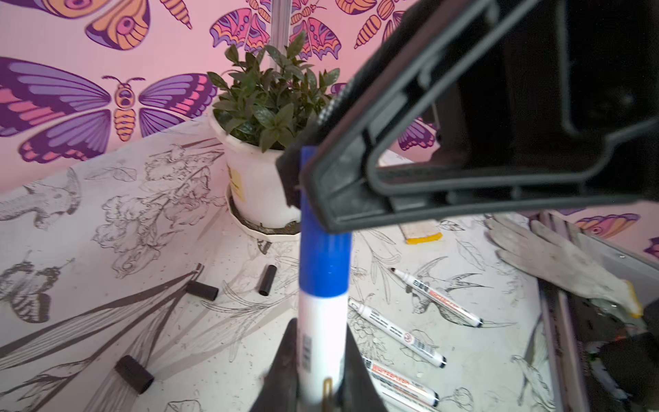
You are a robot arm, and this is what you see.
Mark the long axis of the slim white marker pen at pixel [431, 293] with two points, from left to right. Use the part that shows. [390, 268] and [482, 324]
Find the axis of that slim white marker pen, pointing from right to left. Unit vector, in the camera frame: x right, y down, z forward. (-0.85, -0.47, 0.22)
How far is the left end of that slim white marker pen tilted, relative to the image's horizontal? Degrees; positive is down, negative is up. -32
